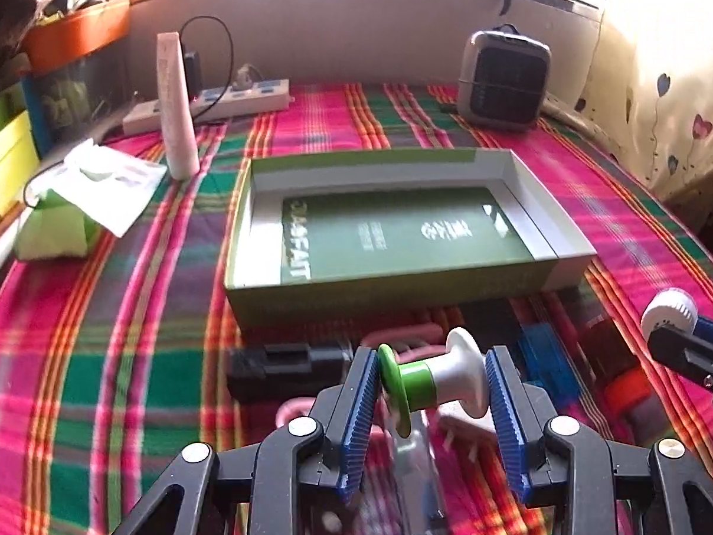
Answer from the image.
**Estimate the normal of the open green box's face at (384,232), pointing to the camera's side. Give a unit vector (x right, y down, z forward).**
[0.01, -0.69, -0.72]

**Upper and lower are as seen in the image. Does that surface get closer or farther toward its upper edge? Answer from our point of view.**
farther

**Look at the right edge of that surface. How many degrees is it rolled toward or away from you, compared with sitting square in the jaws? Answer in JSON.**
{"direction": "away", "degrees": 8}

